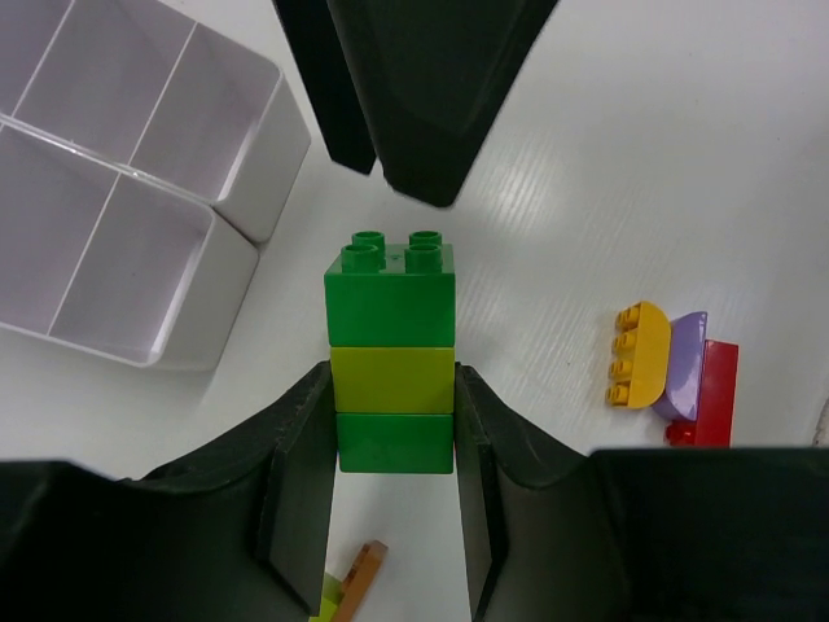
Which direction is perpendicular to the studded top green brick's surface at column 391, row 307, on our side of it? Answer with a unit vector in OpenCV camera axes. (-0.06, 0.36, -0.93)
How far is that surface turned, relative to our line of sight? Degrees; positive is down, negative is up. 21
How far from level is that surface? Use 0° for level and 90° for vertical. 32°
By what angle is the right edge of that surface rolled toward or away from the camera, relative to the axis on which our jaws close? toward by 3°
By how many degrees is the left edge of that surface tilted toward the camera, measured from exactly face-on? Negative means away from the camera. -6
